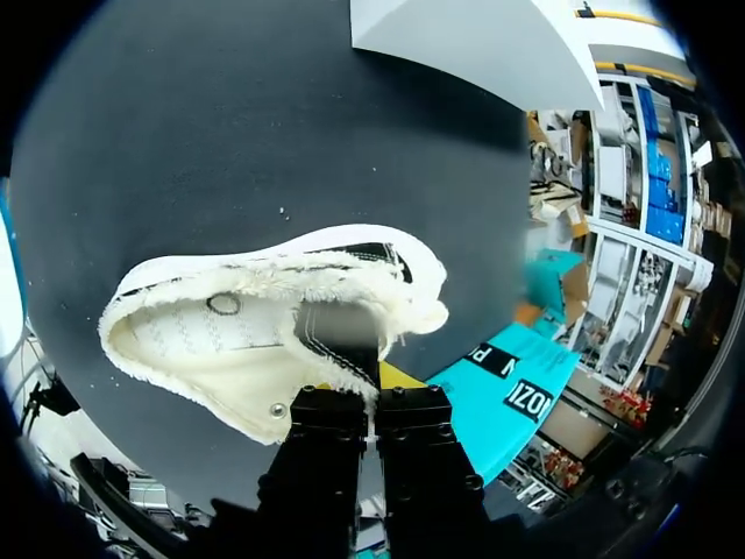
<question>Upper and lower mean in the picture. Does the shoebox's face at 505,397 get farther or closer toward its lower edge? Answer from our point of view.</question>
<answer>Closer.</answer>
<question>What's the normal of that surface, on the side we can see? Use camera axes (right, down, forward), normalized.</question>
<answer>(-0.09, -0.91, -0.40)</answer>
